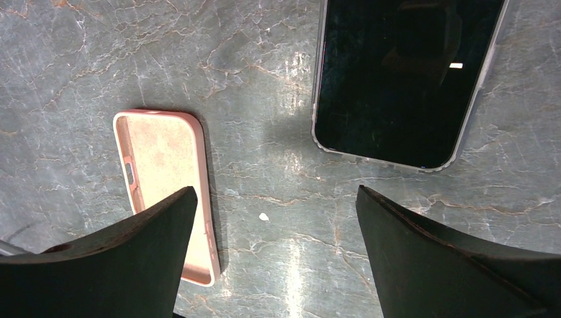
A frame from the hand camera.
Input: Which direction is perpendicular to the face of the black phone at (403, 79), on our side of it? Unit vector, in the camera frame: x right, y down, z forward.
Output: [-0.38, 0.35, -0.85]
